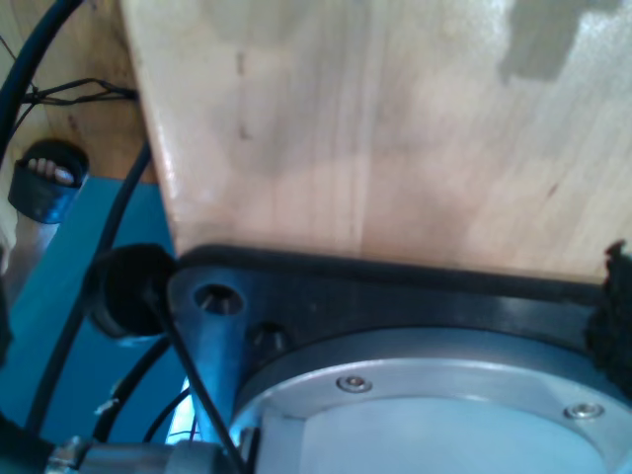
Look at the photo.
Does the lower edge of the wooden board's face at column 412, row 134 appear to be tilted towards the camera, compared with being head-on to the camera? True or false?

False

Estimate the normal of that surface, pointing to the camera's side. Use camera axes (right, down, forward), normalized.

(-0.12, 0.71, -0.70)

